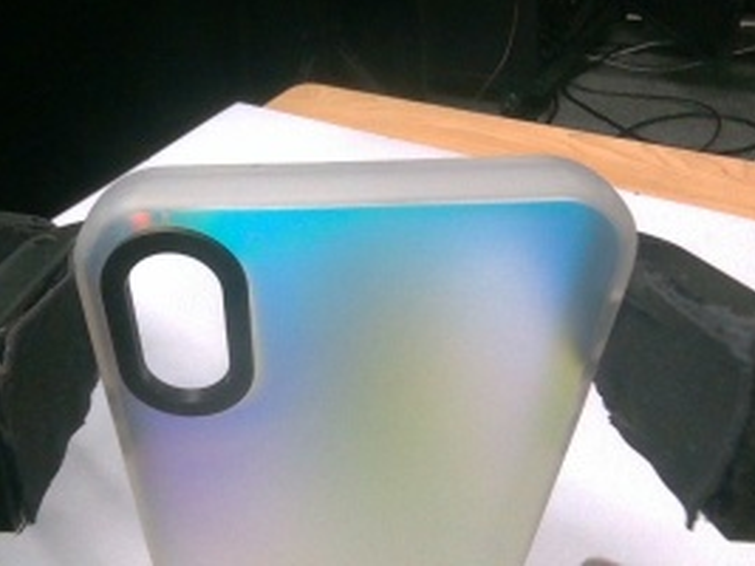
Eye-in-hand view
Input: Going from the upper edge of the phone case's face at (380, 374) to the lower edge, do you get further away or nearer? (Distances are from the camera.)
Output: Further away
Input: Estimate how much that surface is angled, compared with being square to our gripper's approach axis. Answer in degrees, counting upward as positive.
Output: -10
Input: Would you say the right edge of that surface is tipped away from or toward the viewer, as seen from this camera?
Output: Away from the viewer
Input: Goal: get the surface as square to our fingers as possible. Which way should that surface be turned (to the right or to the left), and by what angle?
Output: Turn it to the left by 1°
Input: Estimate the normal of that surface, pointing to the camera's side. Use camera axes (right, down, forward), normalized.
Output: [0.15, 0.55, -0.82]
